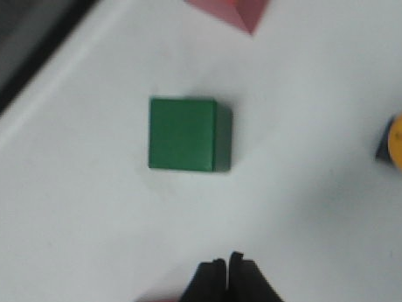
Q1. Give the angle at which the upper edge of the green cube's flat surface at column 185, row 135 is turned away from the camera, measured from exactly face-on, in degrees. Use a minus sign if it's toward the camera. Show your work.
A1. Normal (right, down, forward): [-0.33, -0.01, -0.94]
Result: 2

